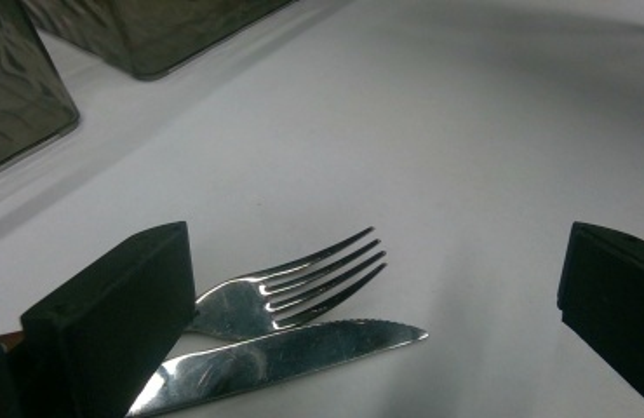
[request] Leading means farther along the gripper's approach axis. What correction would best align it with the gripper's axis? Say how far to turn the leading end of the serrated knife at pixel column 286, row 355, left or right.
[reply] turn it left by 74 degrees
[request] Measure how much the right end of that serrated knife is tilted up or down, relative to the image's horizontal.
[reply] up by 13 degrees
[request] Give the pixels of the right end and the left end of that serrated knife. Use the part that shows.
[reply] column 423, row 322 and column 126, row 393
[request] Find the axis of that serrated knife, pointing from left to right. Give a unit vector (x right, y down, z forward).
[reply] [0.97, -0.14, 0.20]
